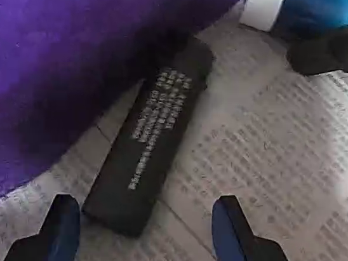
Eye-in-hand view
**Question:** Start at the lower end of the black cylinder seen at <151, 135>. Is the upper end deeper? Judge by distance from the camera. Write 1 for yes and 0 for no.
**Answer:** 1

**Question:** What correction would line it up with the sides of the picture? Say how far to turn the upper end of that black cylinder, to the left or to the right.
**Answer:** turn it 26° left

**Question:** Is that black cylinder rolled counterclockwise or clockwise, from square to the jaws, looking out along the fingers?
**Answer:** CW

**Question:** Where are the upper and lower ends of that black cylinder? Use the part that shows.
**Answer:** <198, 39> and <104, 230>

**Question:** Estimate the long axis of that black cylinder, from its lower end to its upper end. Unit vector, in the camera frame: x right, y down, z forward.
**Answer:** x=0.38, y=-0.83, z=0.40

